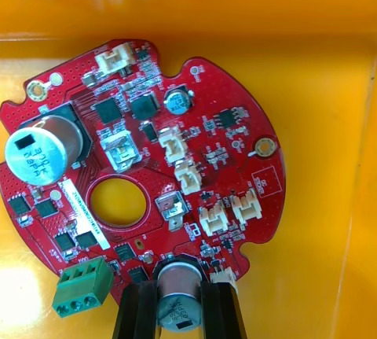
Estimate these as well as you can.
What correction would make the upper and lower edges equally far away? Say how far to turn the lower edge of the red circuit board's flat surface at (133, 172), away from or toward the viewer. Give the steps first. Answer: Normal (right, down, forward): [0.09, 0.33, -0.94]
Result: turn it toward the viewer by 20 degrees
